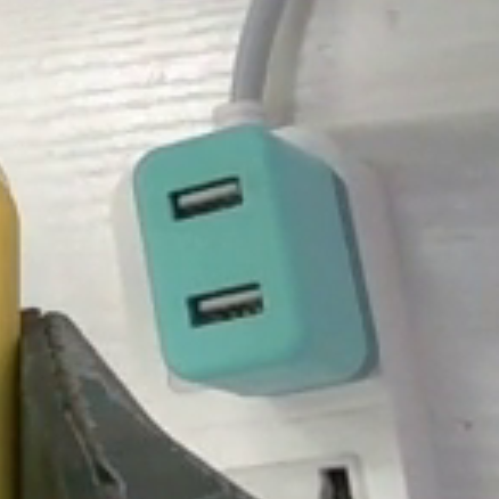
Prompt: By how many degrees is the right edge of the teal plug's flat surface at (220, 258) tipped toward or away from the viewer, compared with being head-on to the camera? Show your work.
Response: Normal (right, down, forward): x=-0.31, y=-0.12, z=-0.94
Result: toward by 19°

